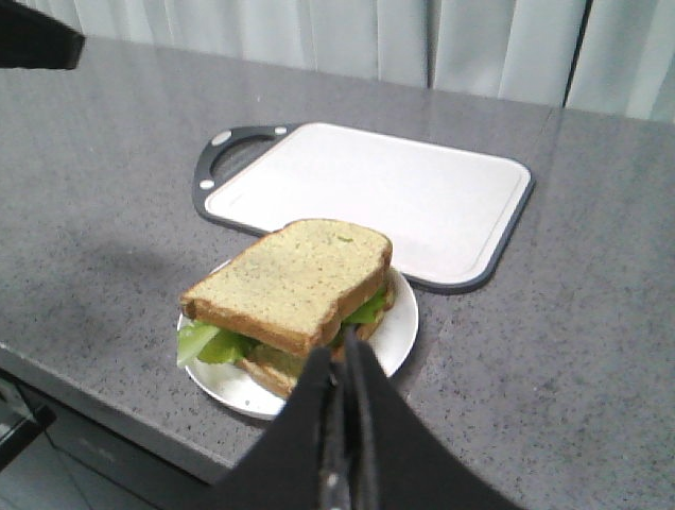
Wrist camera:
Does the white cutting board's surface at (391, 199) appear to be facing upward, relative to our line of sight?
yes

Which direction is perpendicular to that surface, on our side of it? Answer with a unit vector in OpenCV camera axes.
[-0.04, -0.78, -0.62]

